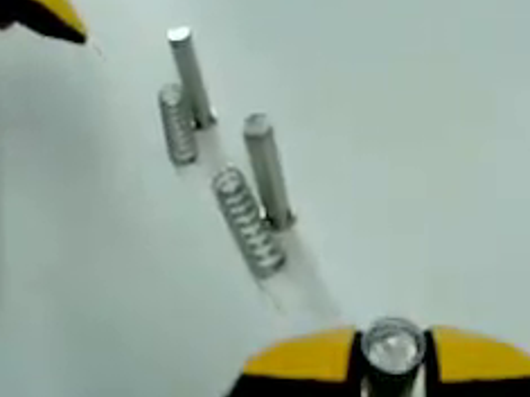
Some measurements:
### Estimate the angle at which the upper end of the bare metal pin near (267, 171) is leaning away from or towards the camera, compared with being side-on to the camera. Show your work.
Ends: upper (254, 113); lower (282, 229)
Axis, lower to upper (right, down, forward): x=-0.17, y=-0.61, z=-0.77
Result: towards the camera by 49°

